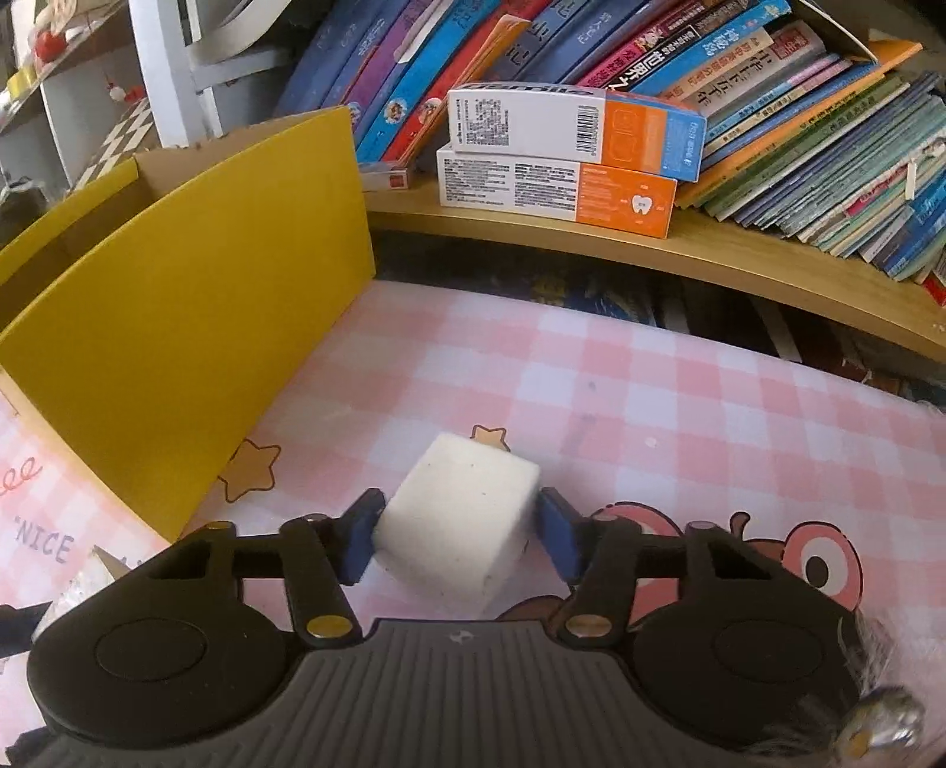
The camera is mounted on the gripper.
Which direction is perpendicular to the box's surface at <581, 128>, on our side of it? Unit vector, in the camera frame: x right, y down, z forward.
x=-0.29, y=0.67, z=-0.68
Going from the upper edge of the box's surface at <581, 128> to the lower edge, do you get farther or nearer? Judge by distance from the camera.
farther
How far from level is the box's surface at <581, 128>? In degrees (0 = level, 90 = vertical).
88 degrees
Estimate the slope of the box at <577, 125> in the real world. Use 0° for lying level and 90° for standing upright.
1 degree
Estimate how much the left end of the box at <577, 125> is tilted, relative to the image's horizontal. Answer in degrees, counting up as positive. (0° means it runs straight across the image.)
7
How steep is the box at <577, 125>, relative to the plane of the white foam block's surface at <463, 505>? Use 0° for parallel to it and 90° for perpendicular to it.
1 degree
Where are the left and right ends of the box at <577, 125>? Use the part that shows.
<448, 116> and <703, 150>
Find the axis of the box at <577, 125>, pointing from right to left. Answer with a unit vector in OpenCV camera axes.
x=-0.96, y=-0.19, z=0.21
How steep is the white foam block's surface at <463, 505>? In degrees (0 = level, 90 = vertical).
1 degree
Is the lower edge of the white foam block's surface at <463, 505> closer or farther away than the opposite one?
closer
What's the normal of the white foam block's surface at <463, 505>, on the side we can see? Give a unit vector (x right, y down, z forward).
x=-0.03, y=-0.71, z=-0.70
